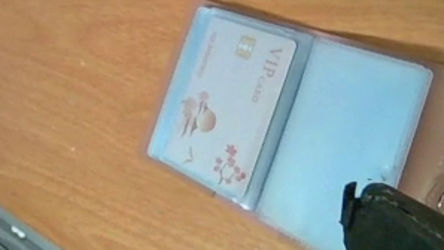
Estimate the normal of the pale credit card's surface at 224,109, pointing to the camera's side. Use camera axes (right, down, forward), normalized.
[-0.51, -0.07, -0.86]
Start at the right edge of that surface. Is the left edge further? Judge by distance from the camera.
yes
